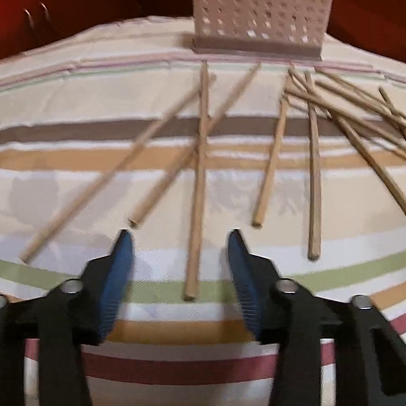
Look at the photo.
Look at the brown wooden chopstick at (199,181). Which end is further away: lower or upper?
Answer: the upper end
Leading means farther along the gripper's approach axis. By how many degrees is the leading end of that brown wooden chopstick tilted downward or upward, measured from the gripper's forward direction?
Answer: 33 degrees upward
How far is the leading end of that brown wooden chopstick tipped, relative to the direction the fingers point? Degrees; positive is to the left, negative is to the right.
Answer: -7
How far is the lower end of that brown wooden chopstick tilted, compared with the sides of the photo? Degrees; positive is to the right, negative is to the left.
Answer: -4
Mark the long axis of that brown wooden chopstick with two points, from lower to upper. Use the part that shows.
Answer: (190,300) and (206,61)
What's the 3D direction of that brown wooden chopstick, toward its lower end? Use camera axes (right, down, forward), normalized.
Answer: [-0.05, 0.81, -0.58]
